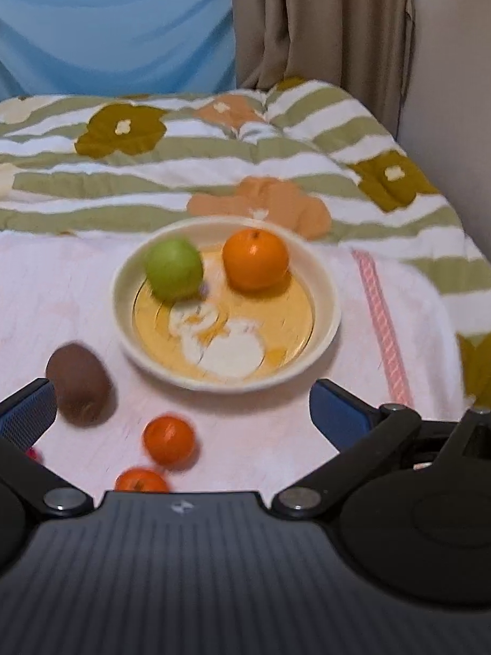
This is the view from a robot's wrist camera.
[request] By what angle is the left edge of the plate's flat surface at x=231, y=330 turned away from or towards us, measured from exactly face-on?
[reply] Towards us by 3°.
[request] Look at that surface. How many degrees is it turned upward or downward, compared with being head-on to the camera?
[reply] Upward by 38°.
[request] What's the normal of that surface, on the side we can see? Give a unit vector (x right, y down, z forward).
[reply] (0.06, -0.62, -0.78)
